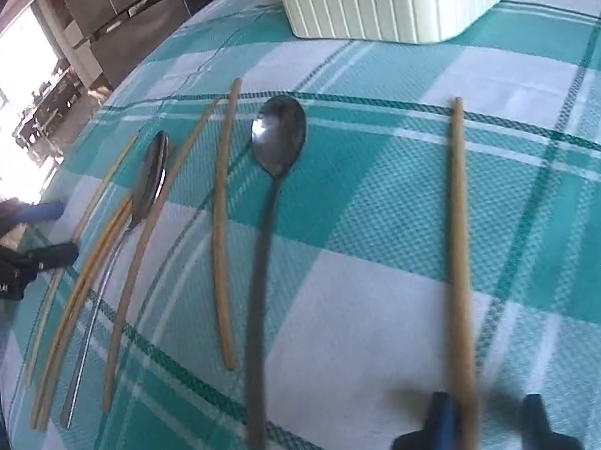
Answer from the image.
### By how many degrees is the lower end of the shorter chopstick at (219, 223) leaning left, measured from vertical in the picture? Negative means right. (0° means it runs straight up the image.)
1

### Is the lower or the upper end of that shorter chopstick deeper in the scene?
The upper end

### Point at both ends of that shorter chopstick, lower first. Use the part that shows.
(230, 369) and (235, 78)

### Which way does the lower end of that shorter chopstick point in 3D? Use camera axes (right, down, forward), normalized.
[0.14, 0.75, -0.65]

